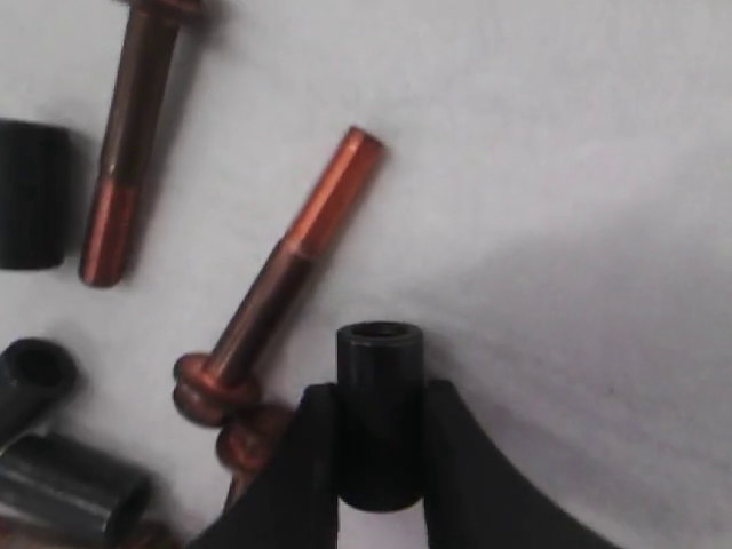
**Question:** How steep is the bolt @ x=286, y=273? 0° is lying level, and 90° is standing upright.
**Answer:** 4 deg

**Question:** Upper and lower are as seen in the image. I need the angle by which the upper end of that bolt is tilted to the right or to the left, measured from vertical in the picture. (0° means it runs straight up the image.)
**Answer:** To the right by 31 deg

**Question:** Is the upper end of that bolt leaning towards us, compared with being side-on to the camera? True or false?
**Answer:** True

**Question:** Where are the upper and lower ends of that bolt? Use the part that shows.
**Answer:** x=369, y=135 and x=195, y=423

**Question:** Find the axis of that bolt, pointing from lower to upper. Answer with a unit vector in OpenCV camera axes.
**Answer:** [0.52, -0.82, -0.25]

